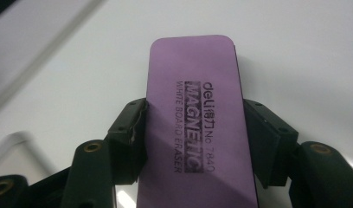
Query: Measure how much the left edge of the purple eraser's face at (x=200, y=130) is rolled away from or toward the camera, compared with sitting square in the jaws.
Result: Away from the camera by 5 degrees
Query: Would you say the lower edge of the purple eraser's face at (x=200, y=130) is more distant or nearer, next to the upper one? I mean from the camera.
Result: Nearer
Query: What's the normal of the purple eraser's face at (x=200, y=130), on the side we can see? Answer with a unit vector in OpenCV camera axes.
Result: x=-0.08, y=-0.34, z=-0.94
